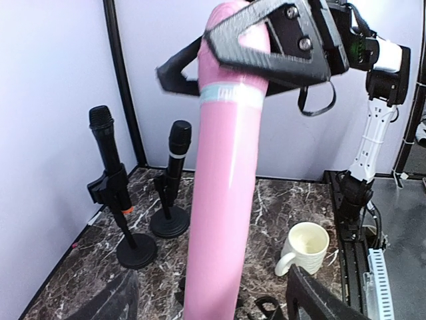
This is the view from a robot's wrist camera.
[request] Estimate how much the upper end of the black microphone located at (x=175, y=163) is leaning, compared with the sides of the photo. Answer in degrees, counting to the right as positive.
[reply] 9
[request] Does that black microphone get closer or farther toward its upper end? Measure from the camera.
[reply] closer
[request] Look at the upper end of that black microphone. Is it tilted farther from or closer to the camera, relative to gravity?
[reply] closer
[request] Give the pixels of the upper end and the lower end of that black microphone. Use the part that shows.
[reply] (x=182, y=120) and (x=169, y=206)
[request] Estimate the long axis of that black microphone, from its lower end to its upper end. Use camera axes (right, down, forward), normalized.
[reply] [0.22, -0.77, -0.60]
